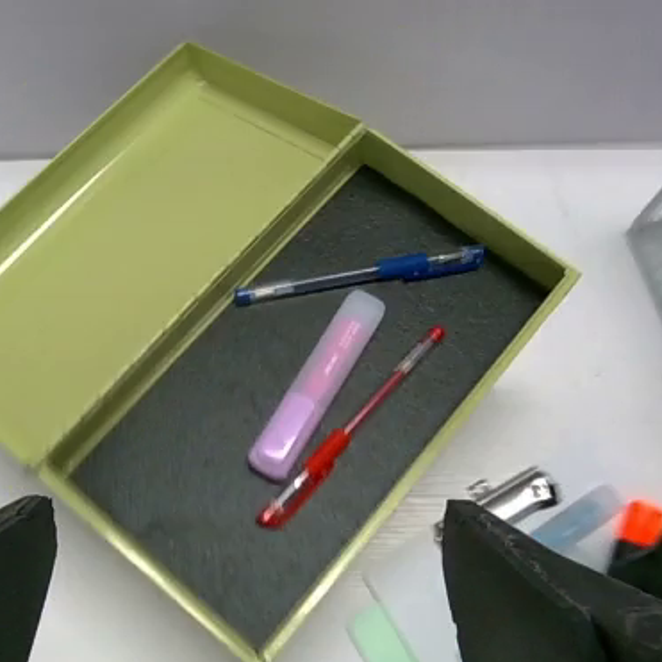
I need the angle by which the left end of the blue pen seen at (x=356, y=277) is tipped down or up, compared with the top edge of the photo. 9 deg down
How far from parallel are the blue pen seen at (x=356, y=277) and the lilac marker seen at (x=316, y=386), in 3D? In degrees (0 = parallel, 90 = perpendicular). 51 deg
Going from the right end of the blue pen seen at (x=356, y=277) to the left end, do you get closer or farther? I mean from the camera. closer
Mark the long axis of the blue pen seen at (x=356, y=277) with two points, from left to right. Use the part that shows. (x=233, y=297) and (x=485, y=256)
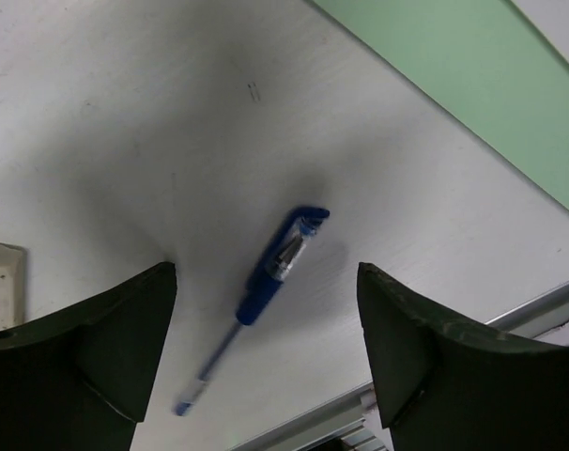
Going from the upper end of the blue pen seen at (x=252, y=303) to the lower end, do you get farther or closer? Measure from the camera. farther
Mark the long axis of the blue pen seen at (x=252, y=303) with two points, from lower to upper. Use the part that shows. (x=179, y=416) and (x=316, y=203)
